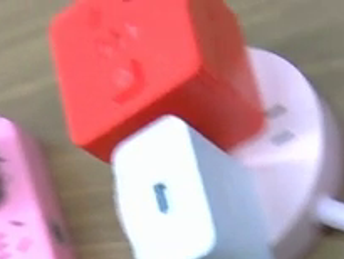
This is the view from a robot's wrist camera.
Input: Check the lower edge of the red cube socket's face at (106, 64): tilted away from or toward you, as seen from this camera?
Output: Toward me.
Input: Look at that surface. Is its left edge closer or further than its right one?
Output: Further.
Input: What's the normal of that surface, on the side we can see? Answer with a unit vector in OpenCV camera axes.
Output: (-0.53, -0.34, -0.78)
